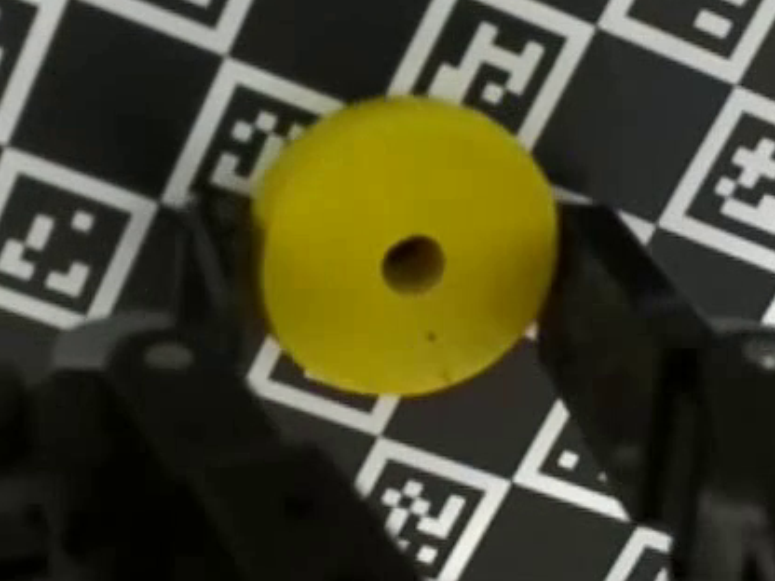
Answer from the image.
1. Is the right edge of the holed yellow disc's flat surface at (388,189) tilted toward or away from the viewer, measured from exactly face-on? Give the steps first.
Normal (right, down, forward): [0.28, 0.34, -0.90]
Result: Away.
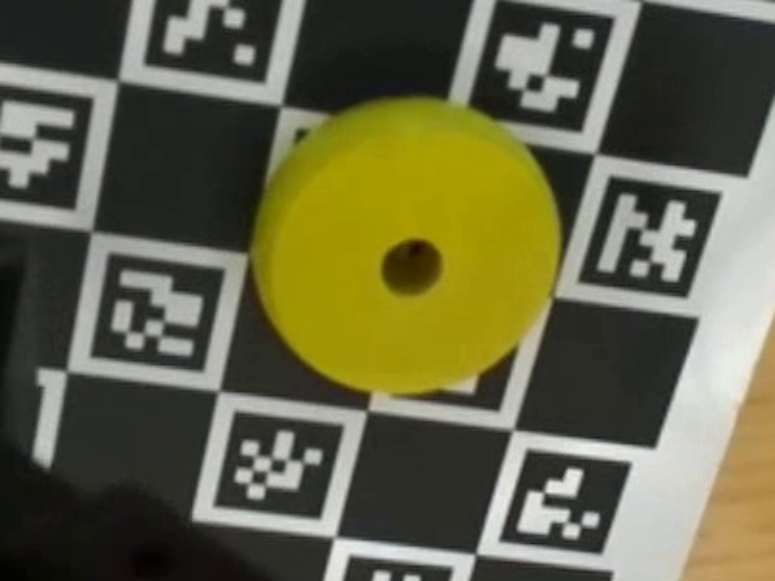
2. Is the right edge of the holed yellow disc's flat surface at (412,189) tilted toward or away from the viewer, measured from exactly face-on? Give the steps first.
Normal (right, down, forward): [0.19, 0.43, -0.88]
Result: Away.
